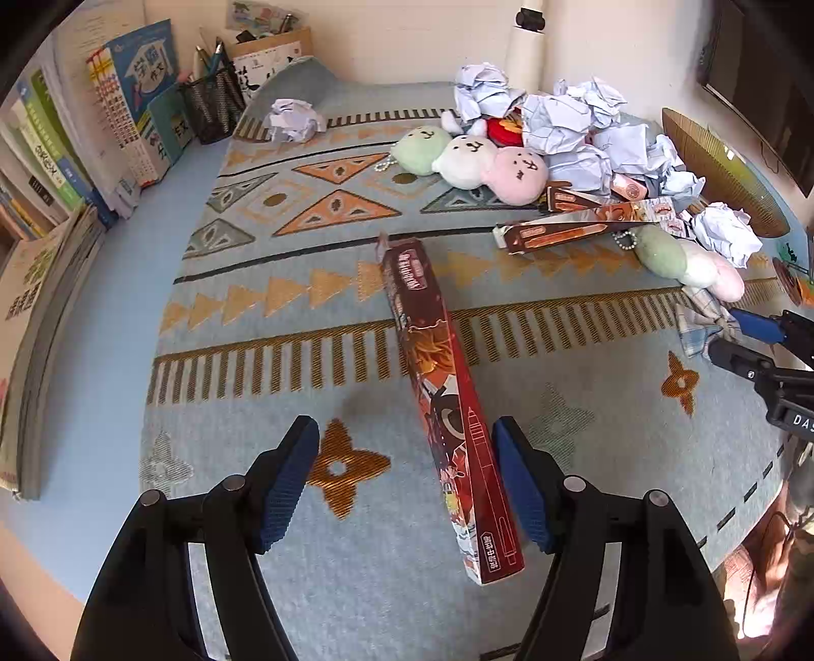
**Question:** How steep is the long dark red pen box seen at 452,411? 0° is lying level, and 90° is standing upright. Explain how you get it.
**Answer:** Ends: lower 498,580; upper 399,241
Axis, upper to lower (right, down, forward): (0.22, 0.81, -0.54)
Up: (-0.01, -0.48, -0.88)
Result: 5°

